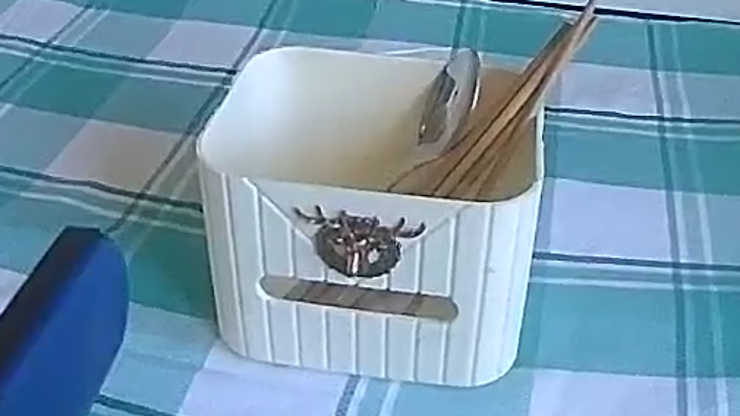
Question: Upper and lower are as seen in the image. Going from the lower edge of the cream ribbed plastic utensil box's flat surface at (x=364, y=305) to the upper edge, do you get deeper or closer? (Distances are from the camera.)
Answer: closer

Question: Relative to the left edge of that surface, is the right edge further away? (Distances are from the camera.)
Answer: no

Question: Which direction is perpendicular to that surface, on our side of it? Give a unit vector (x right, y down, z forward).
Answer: x=-0.17, y=0.61, z=-0.77

